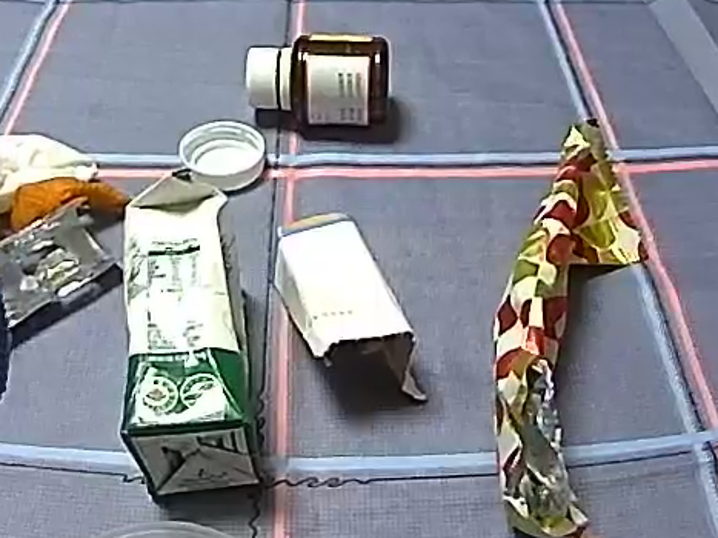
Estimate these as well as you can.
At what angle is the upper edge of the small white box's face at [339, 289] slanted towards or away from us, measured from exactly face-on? Away by 54°
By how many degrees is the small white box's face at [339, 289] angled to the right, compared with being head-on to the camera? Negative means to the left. -6
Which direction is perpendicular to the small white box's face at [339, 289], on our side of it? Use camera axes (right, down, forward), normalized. [-0.05, -0.82, -0.57]
